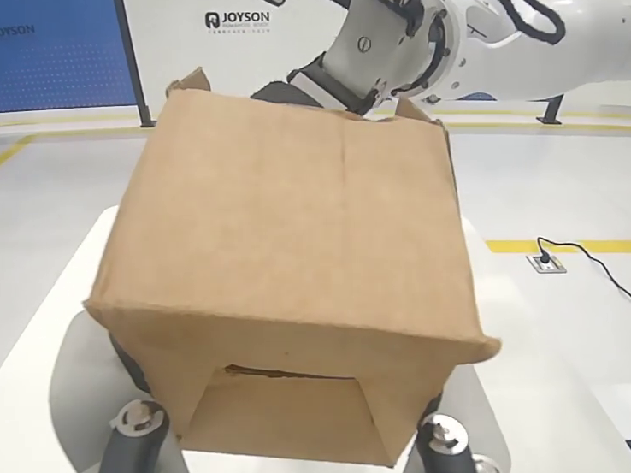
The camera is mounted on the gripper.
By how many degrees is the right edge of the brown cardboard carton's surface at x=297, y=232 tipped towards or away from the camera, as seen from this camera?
away by 8°
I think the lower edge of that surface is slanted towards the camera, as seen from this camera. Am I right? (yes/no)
yes
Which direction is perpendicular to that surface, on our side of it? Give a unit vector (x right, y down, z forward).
x=0.14, y=-0.67, z=-0.73
